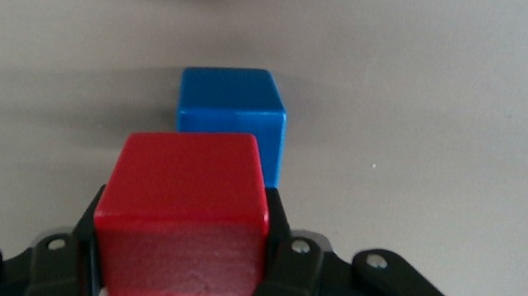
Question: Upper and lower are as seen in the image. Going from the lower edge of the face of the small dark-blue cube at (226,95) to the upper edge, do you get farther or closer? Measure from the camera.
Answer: Farther

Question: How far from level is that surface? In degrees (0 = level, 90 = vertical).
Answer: 89°

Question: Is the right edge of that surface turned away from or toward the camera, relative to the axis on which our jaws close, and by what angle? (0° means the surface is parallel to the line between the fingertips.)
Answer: Away by 4°

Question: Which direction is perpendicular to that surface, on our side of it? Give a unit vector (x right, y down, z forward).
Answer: [0.11, -0.83, -0.54]

